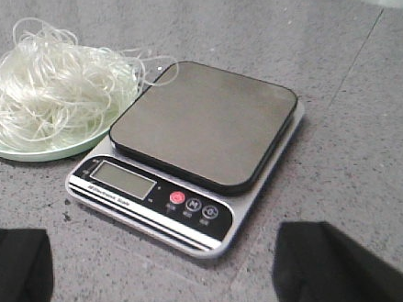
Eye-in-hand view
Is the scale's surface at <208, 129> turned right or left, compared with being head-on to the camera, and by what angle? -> 2 deg right
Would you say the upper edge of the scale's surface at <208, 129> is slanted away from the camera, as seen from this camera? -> Yes
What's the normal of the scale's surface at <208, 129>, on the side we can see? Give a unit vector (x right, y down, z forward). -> [0.02, -0.71, -0.71]
